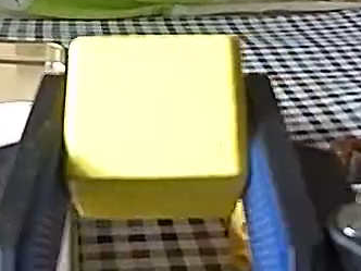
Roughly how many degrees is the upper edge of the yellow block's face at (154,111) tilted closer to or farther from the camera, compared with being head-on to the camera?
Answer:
22 deg farther from the camera
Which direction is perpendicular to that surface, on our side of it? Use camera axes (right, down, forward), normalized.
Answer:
x=0.01, y=-0.34, z=-0.94
